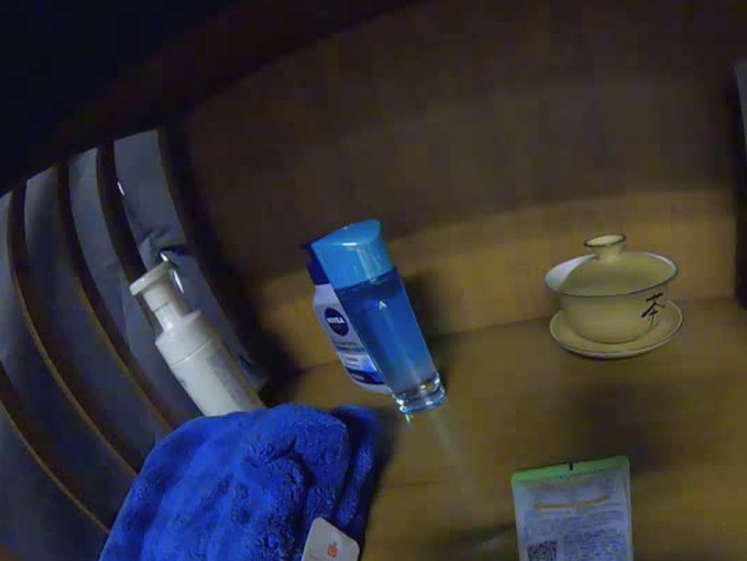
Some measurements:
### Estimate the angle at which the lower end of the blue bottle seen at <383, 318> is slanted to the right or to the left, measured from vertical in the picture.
25 deg right

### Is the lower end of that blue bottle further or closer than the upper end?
further

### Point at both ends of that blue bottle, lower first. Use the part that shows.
<428, 408> and <343, 228>

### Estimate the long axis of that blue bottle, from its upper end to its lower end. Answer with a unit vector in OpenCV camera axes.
x=0.37, y=0.88, z=0.29

